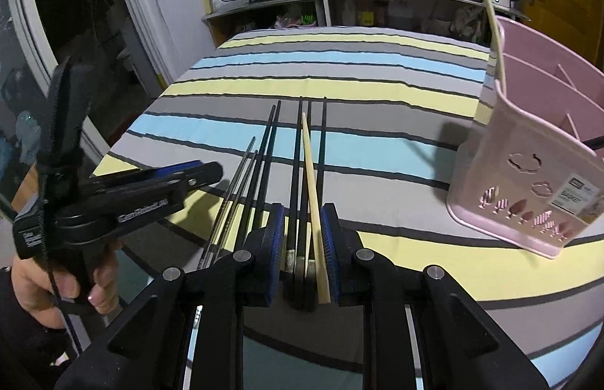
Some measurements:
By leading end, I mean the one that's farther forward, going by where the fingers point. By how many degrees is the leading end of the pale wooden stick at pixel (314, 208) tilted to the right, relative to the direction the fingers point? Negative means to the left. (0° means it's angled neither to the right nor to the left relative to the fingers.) -4
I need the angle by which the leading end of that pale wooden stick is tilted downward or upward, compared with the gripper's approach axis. 32 degrees up
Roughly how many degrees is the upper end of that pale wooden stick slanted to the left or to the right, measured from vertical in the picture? 6 degrees left
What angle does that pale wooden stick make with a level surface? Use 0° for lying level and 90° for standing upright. 0 degrees
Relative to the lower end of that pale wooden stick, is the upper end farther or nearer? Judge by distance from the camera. farther
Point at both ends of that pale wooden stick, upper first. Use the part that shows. (303, 112) and (324, 304)
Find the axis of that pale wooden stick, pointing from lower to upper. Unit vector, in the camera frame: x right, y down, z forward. x=-0.07, y=-0.84, z=0.53
